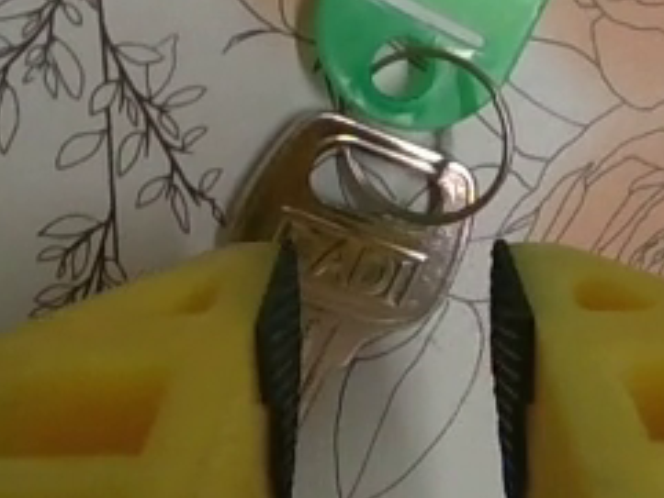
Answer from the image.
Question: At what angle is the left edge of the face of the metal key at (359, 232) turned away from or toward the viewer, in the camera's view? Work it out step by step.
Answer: Normal (right, down, forward): x=0.23, y=0.40, z=-0.89
Result: 16 degrees toward

